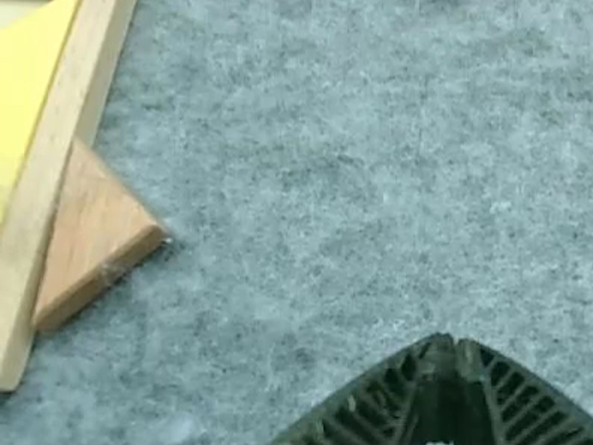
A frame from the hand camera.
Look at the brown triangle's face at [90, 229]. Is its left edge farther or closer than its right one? farther
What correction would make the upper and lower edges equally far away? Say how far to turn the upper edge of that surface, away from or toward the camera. turn it 24° toward the camera
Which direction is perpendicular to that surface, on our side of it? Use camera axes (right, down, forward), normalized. [-0.26, -0.36, -0.89]
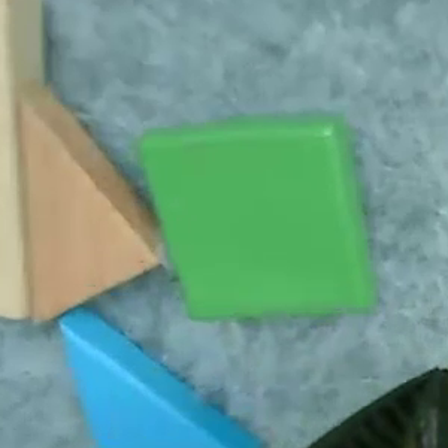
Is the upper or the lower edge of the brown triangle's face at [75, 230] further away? lower
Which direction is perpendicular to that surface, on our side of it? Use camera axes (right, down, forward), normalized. [-0.41, 0.42, -0.81]
